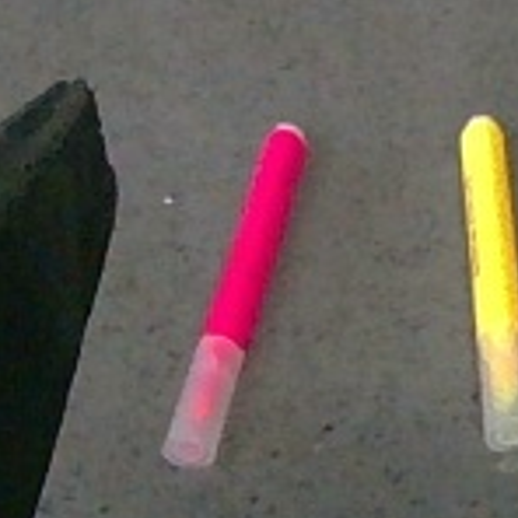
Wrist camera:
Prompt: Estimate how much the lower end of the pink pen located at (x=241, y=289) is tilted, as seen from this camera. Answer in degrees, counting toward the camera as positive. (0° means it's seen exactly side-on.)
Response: 41

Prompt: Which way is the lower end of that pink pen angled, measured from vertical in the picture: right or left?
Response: left

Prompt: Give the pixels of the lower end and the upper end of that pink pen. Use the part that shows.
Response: (x=183, y=466) and (x=294, y=126)

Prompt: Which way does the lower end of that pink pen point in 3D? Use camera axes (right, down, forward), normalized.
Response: x=-0.22, y=0.72, z=-0.66

